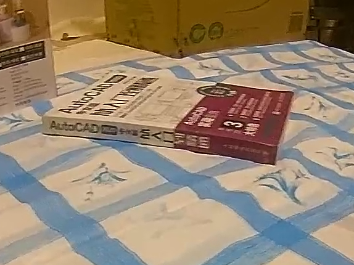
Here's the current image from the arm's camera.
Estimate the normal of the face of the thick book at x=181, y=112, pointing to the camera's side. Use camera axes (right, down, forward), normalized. (0.01, -0.92, -0.39)
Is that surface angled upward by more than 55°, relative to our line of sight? yes
